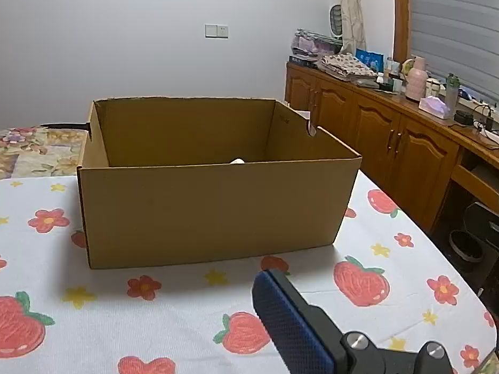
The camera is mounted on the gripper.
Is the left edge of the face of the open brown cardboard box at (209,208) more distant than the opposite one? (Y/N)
N
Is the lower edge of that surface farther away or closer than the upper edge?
Farther away
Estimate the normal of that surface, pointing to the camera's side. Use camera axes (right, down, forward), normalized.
[0.36, 0.53, -0.77]
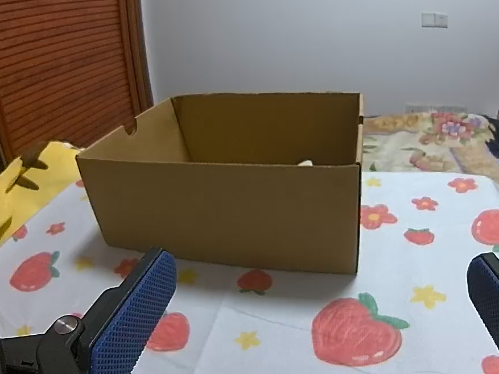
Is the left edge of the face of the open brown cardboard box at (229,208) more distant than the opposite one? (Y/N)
Y
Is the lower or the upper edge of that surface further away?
Lower
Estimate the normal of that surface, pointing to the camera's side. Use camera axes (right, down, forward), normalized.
[-0.28, 0.54, -0.80]
